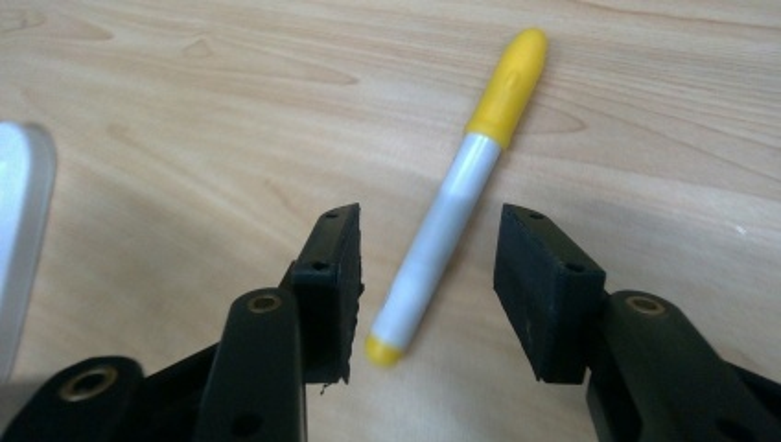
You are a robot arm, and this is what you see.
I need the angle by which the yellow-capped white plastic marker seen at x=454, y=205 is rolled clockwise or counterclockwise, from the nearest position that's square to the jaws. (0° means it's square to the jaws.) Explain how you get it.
Ends: upper x=538, y=30; lower x=377, y=364
Axis, lower to upper (right, down, forward): [0.44, -0.90, 0.06]
Fingers: [-0.01, -0.30, 0.96]
Result: 27° clockwise
